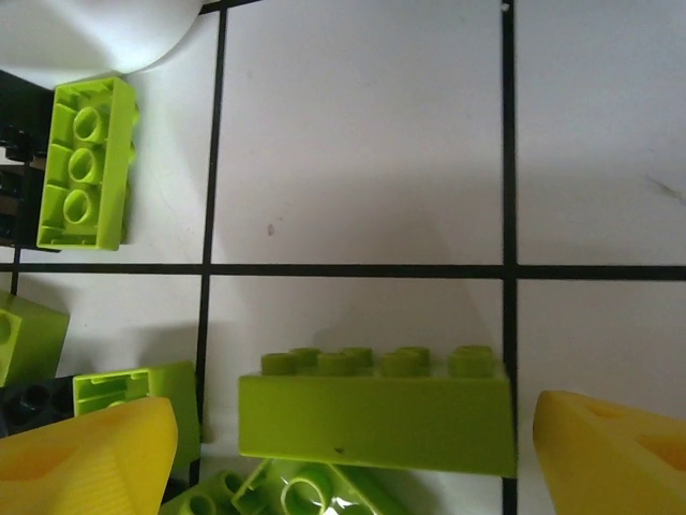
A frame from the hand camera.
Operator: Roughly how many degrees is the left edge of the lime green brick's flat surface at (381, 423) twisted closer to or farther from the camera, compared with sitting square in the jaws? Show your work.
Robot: Normal (right, down, forward): [-0.33, -0.08, -0.94]
Line between the fingertips: [1.00, -0.02, -0.01]
Result: 19 degrees farther.
